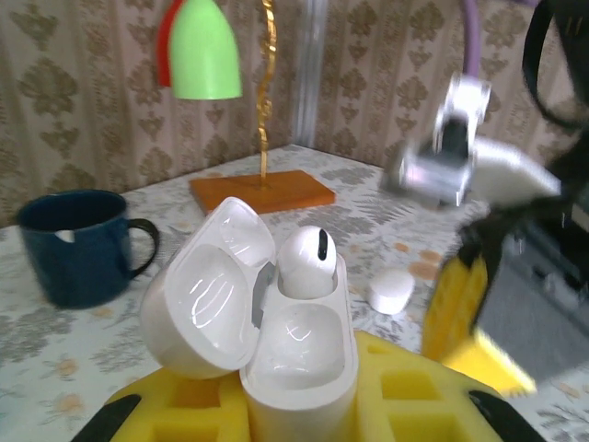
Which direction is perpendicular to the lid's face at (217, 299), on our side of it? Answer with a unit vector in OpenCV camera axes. x=0.77, y=-0.57, z=-0.30
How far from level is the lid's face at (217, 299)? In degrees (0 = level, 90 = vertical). 46 deg.
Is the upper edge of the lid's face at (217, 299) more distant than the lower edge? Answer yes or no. Yes.
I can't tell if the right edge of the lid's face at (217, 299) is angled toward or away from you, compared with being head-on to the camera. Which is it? Away from me.
